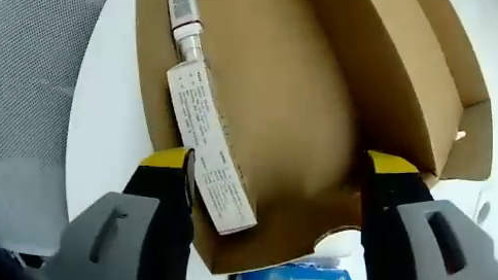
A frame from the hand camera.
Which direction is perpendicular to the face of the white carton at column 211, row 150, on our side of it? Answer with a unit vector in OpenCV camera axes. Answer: [0.01, 0.03, -1.00]
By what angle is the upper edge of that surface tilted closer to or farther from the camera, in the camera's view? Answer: Closer by 5°.
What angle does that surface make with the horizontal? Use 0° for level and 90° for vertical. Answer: 4°.
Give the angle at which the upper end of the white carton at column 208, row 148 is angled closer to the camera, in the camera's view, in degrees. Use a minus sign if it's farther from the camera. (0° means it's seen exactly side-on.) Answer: 1
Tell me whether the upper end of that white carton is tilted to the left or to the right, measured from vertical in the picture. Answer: Left.
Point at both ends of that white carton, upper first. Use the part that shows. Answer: column 186, row 61 and column 239, row 230
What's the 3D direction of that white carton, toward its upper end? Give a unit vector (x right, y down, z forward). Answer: [-0.30, -0.95, -0.03]
